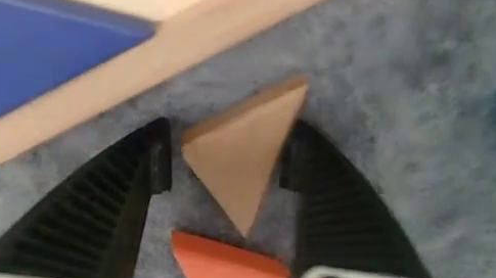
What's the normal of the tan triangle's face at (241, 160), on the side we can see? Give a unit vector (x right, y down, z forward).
x=0.17, y=0.54, z=-0.83

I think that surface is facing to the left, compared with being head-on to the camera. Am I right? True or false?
false

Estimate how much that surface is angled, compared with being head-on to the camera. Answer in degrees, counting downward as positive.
35

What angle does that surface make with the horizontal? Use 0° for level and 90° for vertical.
2 deg

